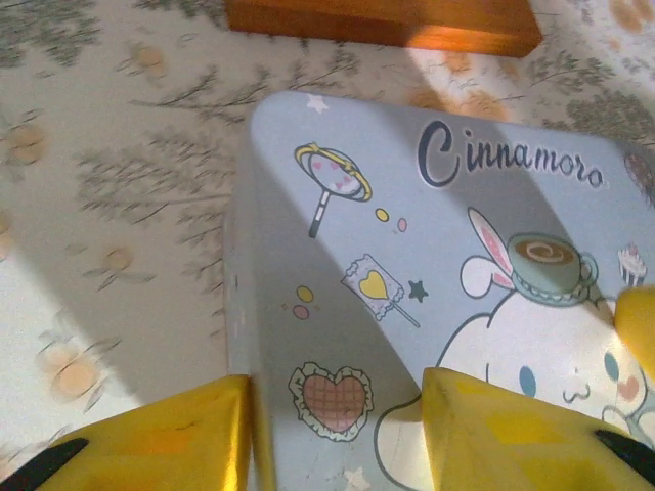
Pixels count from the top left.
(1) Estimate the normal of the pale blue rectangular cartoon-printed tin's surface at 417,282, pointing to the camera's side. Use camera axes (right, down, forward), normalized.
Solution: (0.34, -0.30, -0.89)
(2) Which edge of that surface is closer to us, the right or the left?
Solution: the left edge
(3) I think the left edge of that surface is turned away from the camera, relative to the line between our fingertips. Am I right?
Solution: nope
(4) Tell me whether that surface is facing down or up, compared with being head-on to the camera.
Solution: up
